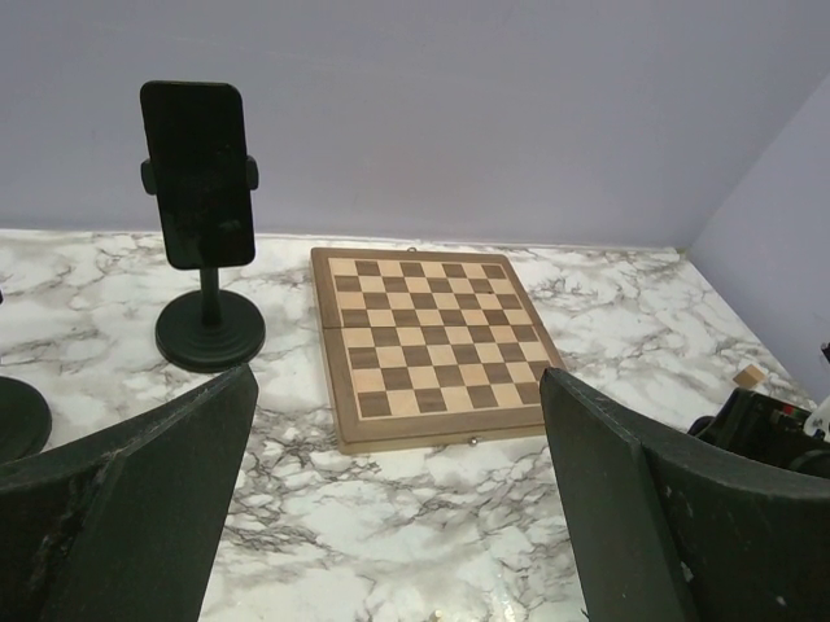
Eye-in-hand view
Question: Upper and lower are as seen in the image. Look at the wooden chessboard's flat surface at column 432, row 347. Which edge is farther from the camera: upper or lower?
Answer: Upper.

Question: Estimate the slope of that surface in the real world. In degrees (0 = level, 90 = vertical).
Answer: 0 degrees.

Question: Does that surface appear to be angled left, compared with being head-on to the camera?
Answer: No.

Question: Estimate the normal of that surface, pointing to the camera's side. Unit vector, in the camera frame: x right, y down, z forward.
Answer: x=0.24, y=-0.69, z=-0.68

